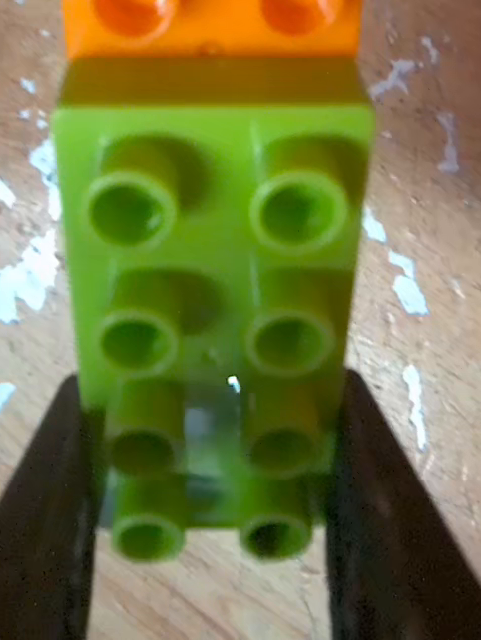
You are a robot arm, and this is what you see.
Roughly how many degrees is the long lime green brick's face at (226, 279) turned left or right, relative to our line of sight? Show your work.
Normal (right, down, forward): [0.04, 0.69, -0.72]
Result: right by 1°
